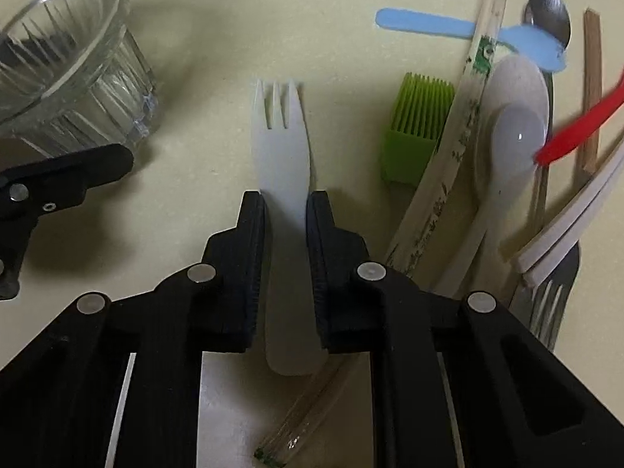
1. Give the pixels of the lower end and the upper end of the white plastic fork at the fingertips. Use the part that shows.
x=294, y=375 and x=277, y=79
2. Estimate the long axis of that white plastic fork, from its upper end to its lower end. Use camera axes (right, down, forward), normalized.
(0.08, 0.98, -0.17)
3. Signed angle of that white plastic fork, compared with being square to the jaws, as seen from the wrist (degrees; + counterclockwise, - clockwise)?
4
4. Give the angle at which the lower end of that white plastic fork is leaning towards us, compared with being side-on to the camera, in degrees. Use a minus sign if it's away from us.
13
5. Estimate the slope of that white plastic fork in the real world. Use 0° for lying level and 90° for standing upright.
0 deg
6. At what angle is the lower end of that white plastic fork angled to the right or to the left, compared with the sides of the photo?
3 deg right
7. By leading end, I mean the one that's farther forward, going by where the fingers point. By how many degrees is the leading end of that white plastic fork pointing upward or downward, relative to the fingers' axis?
46 deg up
